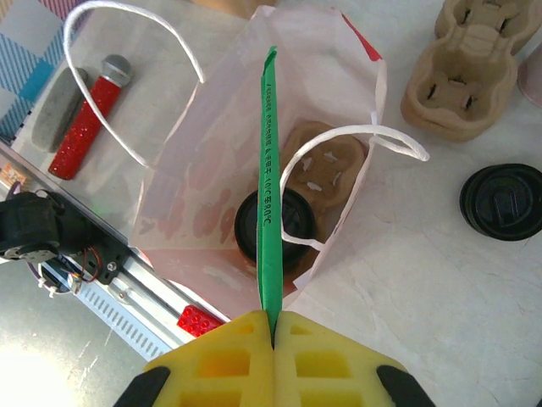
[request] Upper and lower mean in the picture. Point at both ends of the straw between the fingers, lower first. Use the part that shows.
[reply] (x=272, y=343) and (x=269, y=47)
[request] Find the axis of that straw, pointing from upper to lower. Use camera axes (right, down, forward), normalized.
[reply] x=0.01, y=0.69, z=-0.72
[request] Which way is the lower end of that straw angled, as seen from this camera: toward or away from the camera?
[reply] toward the camera
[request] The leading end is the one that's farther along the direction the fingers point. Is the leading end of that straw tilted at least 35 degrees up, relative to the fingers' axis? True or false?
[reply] false
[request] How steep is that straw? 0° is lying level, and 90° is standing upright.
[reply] 37 degrees
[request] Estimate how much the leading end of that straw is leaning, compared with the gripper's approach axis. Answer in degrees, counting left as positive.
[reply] 0
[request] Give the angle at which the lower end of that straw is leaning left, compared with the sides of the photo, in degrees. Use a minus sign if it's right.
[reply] 0
